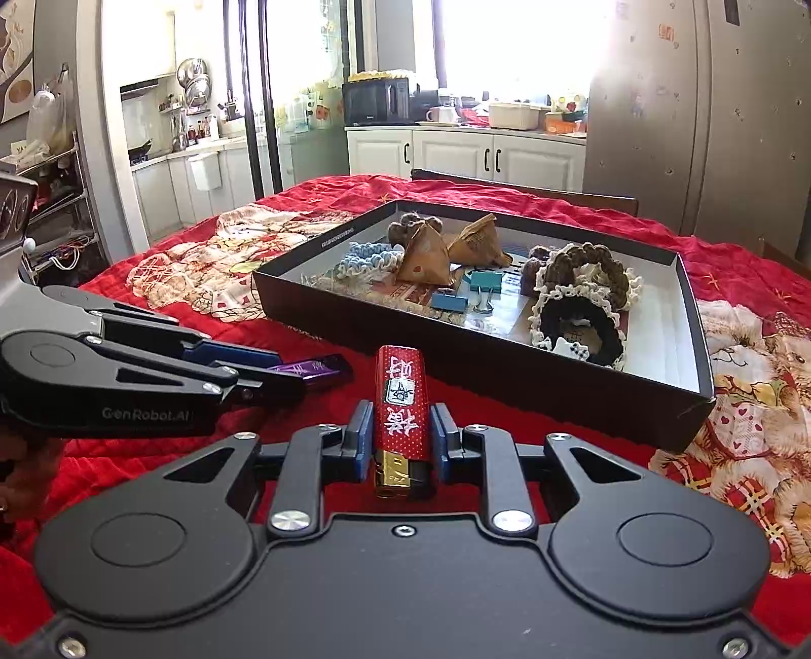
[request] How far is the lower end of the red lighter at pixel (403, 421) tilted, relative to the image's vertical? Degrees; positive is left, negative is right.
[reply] -3
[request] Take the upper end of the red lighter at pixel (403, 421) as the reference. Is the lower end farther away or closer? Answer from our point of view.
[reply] closer
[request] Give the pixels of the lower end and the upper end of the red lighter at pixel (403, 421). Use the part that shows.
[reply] (407, 498) and (399, 345)
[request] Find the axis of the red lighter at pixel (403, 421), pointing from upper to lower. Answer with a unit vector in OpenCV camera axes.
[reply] x=0.04, y=0.57, z=-0.82
